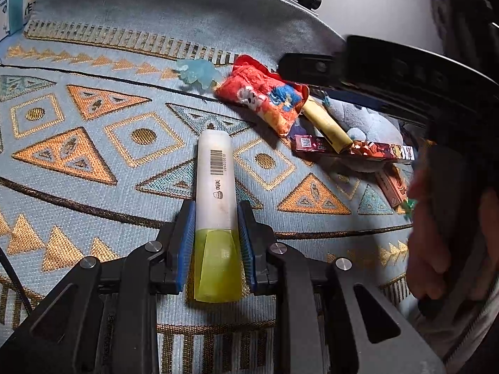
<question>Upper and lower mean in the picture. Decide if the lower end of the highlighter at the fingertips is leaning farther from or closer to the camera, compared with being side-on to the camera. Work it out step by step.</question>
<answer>Ends: lower x=218, y=302; upper x=214, y=129
Axis, upper to lower (right, down, forward): x=0.12, y=0.83, z=-0.55
Result: closer</answer>
